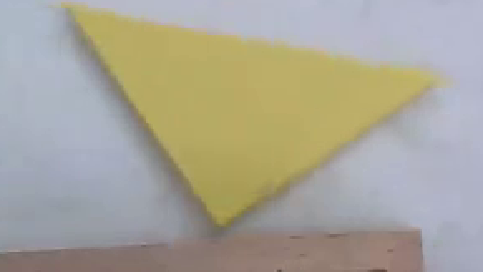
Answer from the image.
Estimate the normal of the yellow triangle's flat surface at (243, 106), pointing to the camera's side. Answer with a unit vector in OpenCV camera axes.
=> x=-0.05, y=-0.03, z=-1.00
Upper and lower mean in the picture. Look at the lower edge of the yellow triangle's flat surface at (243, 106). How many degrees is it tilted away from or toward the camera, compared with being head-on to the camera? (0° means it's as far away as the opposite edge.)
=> Toward by 4 degrees.
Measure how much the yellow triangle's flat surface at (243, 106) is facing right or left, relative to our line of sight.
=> Left by 3 degrees.
